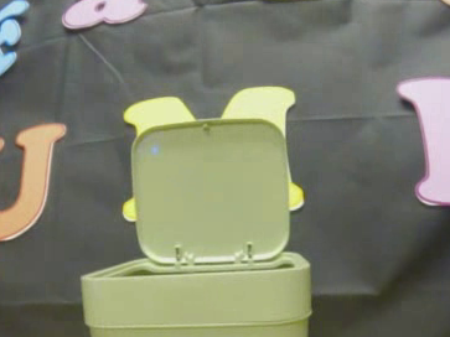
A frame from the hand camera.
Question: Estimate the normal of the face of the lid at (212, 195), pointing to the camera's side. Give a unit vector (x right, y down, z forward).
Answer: [-0.10, -0.09, -0.99]

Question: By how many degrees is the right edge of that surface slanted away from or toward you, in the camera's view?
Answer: 8° toward

